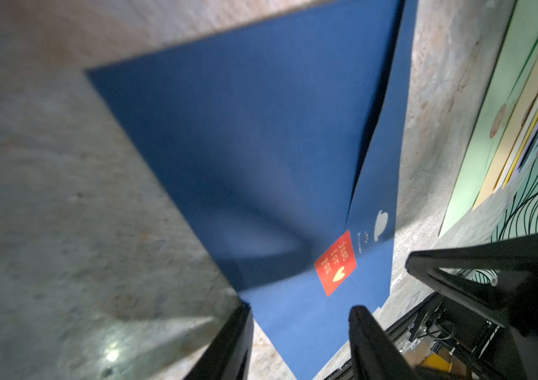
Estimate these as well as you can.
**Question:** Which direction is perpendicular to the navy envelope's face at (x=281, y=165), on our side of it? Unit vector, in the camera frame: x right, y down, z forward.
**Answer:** (0.45, 0.40, -0.80)

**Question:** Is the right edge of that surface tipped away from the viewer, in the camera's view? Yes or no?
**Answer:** Yes.

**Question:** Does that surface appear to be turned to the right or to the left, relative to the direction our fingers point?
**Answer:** Right.

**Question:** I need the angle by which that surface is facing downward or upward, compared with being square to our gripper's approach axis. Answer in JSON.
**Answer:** {"direction": "down", "degrees": 3}

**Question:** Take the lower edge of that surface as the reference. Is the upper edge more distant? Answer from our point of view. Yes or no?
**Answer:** No.

